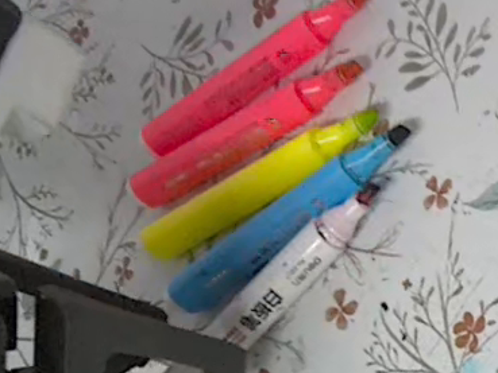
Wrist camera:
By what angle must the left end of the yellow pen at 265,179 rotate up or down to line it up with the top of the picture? Turn it up by 31°
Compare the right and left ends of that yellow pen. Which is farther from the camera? The left end
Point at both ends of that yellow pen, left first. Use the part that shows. 147,251 and 377,111
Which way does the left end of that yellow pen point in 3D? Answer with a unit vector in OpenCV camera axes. (-0.69, 0.42, 0.59)
